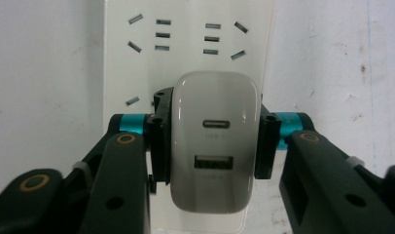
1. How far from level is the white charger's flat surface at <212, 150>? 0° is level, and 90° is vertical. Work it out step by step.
Normal (right, down, forward): x=0.02, y=0.12, z=-0.99
Up: x=0.02, y=0.18, z=-0.98
Result: 3 deg
